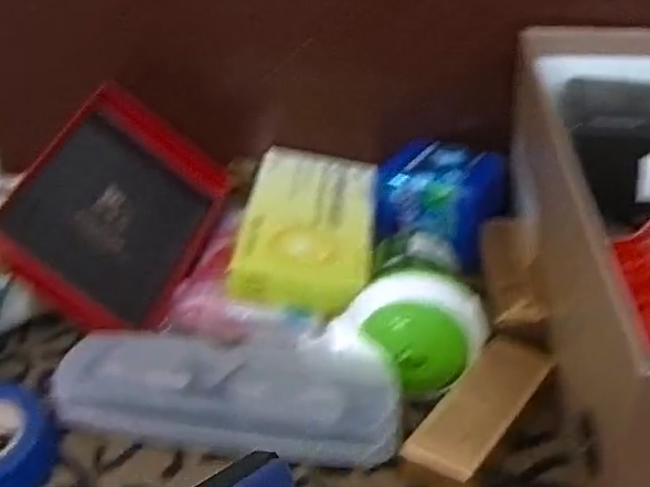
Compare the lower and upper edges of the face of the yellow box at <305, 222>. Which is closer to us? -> the lower edge
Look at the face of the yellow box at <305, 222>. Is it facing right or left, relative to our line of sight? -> right
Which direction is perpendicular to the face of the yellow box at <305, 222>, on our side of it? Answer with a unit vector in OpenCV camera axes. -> x=0.13, y=-0.82, z=-0.55
